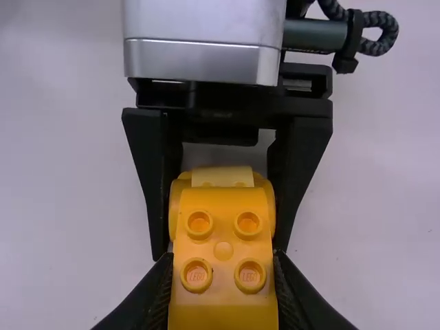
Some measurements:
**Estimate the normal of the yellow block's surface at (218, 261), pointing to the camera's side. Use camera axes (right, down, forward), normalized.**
x=-0.01, y=-0.54, z=-0.84

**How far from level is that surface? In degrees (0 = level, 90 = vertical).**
4°.

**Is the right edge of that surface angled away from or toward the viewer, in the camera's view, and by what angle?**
Toward by 1°.

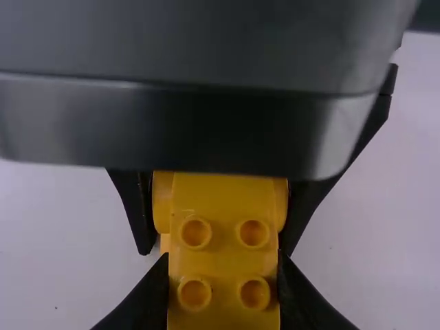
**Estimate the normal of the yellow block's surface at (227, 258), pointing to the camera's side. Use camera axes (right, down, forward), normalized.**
x=0.04, y=-0.25, z=-0.97

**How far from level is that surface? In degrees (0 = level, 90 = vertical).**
2°.

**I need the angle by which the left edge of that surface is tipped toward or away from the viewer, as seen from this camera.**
Toward by 4°.

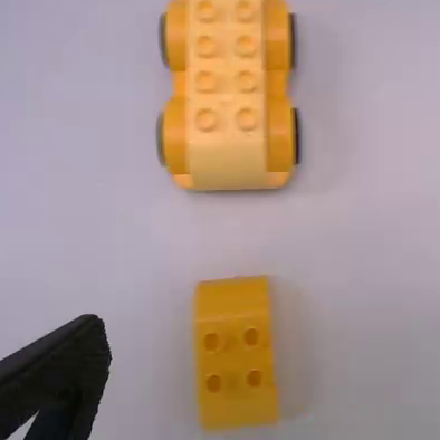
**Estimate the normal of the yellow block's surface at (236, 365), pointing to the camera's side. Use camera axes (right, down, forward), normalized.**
x=-0.05, y=-0.01, z=-1.00

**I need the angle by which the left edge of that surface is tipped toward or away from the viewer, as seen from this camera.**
Away by 1°.

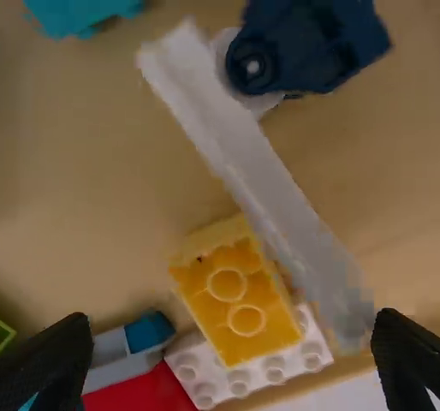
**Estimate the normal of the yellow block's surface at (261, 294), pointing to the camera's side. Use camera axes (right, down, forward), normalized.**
x=-0.06, y=0.23, z=-0.97

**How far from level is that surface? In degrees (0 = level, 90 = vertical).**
3°.

